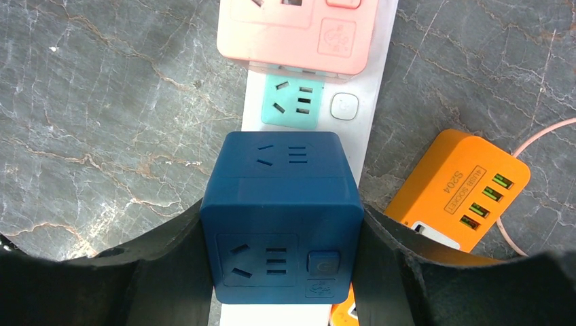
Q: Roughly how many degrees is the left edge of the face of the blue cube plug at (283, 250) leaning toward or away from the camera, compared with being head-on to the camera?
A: 0°
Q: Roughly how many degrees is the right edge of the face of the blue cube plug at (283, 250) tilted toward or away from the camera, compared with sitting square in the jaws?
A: 0°
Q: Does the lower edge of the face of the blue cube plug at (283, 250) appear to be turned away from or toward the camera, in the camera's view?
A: away from the camera
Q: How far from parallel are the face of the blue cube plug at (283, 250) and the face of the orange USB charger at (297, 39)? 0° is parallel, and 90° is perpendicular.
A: 13°
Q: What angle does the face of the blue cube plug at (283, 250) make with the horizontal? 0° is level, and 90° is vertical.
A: 13°
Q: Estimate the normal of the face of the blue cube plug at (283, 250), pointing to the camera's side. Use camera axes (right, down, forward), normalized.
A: [0.01, 0.43, -0.90]
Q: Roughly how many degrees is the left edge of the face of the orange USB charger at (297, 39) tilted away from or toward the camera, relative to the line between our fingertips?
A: 4° away from the camera
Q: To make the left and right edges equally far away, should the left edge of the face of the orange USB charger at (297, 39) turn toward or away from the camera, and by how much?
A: turn it 2° toward the camera
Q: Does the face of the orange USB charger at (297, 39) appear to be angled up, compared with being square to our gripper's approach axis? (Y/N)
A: Y
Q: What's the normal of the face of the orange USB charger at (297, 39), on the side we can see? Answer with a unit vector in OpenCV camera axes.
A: [-0.07, 0.23, -0.97]
